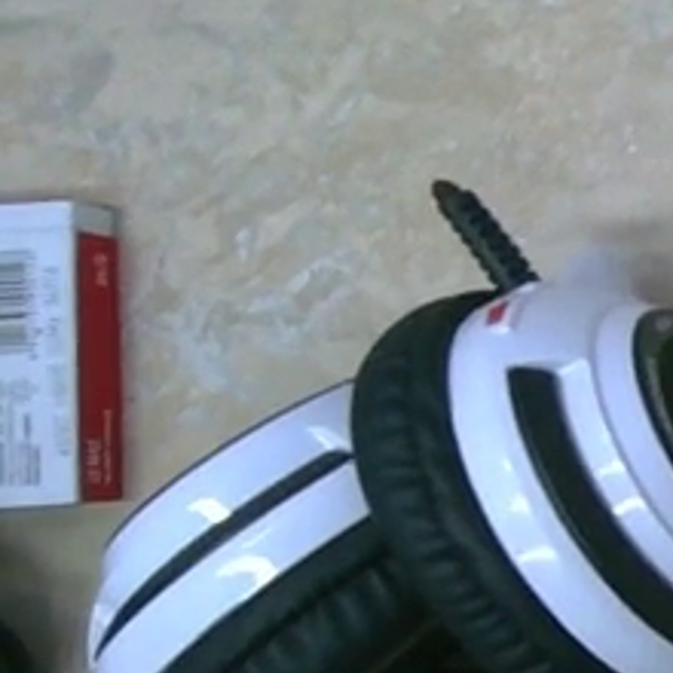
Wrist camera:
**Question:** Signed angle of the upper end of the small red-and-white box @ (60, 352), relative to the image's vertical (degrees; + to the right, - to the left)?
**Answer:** 0

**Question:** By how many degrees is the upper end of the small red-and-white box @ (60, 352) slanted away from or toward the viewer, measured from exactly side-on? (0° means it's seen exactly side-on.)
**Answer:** Away by 8°.

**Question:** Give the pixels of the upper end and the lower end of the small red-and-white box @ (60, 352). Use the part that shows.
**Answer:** (59, 200) and (60, 504)

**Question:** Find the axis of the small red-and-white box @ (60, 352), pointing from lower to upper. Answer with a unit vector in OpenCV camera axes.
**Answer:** [0.00, -0.99, 0.14]

